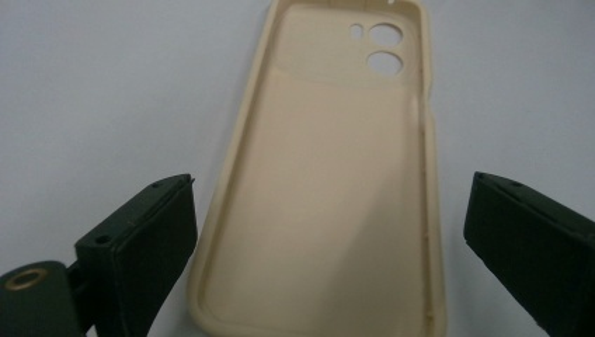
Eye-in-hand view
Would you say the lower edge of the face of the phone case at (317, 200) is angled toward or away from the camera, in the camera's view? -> toward the camera
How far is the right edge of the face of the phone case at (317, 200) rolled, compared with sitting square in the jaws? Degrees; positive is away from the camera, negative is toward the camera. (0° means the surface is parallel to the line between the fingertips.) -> 2
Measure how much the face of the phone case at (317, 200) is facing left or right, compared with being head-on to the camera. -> right by 6 deg
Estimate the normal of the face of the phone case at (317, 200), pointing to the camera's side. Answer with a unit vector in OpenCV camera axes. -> [0.03, -0.45, -0.89]
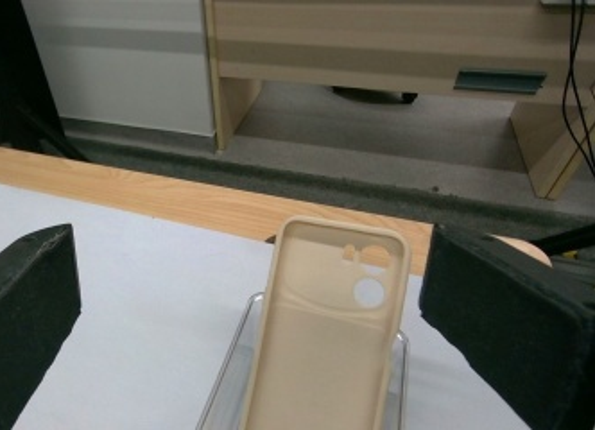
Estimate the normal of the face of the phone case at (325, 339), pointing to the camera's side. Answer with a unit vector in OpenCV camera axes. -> [-0.06, -0.20, -0.98]
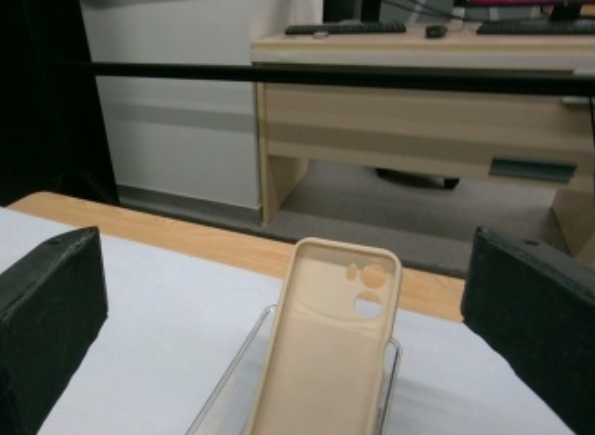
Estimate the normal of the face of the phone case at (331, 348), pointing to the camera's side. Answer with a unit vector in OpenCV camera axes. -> [-0.17, -0.40, -0.90]
